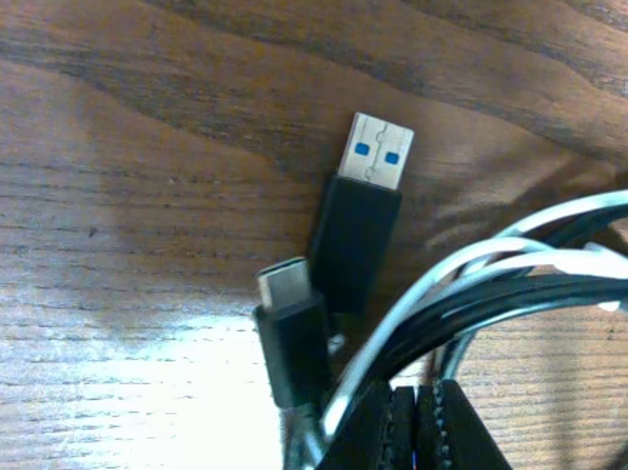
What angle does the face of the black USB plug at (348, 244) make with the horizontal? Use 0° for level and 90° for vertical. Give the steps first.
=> Normal (right, down, forward): x=0.11, y=0.32, z=-0.94
Up: x=0.10, y=0.34, z=-0.94
Result: 1 deg.
